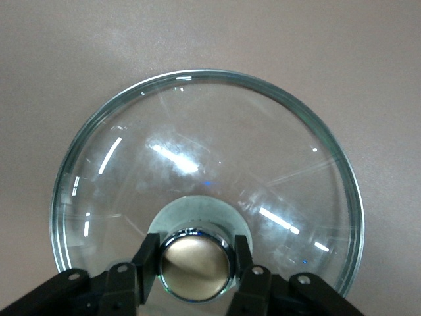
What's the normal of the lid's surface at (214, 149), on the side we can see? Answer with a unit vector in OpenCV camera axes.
[-0.04, 0.09, -1.00]

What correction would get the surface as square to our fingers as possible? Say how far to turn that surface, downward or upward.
0 degrees

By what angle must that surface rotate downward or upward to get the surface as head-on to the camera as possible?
turn it upward by 3 degrees

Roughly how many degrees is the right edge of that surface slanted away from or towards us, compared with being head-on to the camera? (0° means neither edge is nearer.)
towards us by 1 degree

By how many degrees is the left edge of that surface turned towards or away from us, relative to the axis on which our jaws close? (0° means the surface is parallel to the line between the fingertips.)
away from us by 2 degrees

